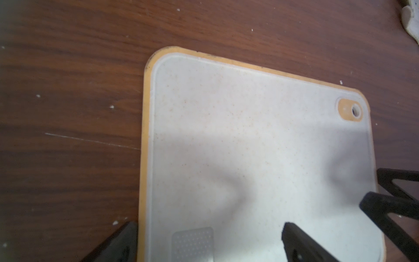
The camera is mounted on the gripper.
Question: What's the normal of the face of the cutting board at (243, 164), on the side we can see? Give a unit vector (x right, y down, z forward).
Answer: [0.30, -0.15, -0.94]

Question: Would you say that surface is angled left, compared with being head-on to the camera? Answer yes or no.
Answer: No

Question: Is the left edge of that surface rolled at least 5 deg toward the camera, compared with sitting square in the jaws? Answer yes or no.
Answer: Yes

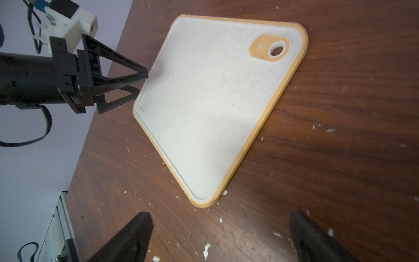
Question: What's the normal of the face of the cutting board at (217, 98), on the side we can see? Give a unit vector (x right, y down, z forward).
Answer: [-0.60, -0.24, -0.76]

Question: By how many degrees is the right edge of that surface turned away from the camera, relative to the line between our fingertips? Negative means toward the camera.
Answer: -35

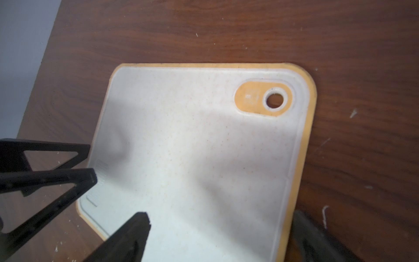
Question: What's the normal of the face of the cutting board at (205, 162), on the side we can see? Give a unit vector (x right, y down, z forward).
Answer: [-0.47, -0.18, -0.87]

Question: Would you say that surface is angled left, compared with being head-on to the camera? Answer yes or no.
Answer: Yes

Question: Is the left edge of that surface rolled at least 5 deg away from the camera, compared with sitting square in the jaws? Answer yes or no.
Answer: Yes

